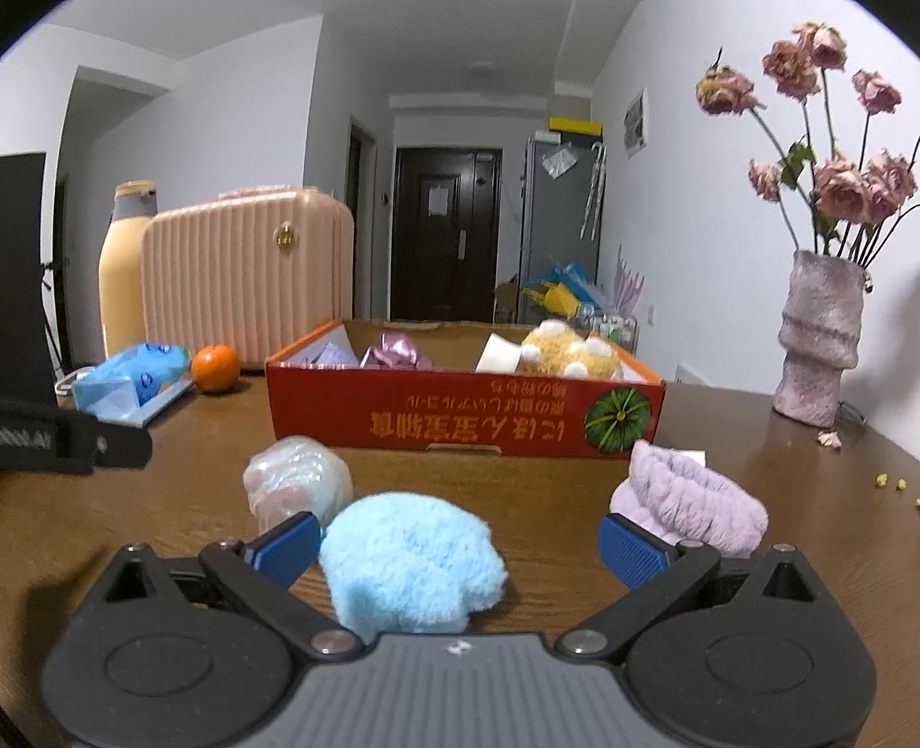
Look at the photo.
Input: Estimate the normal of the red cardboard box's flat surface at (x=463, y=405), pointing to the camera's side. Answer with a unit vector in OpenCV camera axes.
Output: (-0.01, 0.33, -0.94)
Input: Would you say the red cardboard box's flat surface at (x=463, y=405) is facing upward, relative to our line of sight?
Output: No.
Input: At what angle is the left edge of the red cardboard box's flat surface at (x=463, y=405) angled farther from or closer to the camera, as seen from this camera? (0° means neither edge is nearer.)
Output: 0 degrees.
